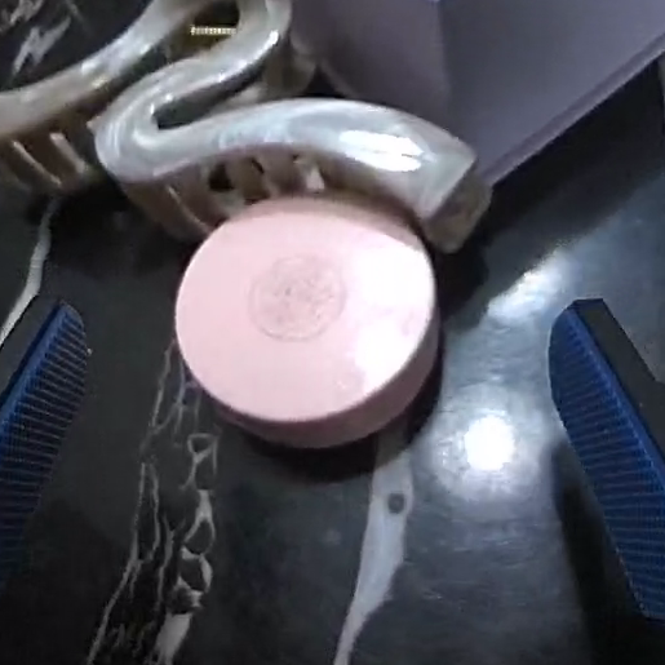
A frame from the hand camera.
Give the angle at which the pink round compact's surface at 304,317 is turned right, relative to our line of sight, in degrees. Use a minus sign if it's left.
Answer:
-15
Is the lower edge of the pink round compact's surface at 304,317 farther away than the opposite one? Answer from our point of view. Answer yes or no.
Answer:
no
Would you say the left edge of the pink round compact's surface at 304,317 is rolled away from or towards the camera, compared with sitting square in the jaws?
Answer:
away
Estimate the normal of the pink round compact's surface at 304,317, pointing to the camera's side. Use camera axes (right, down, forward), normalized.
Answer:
x=-0.21, y=-0.38, z=-0.90
